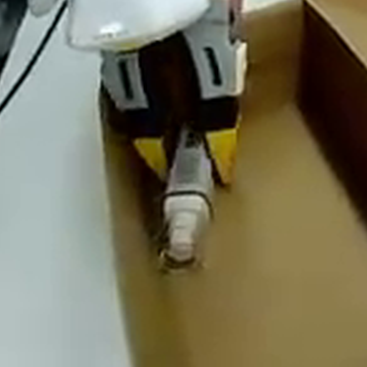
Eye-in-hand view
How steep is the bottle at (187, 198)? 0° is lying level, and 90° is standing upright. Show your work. Ends: upper (197, 130); lower (179, 266)
Axis, lower to upper (right, down, forward): [0.12, -0.83, 0.54]
Up: [-0.30, -0.68, -0.67]
Result: 10 deg
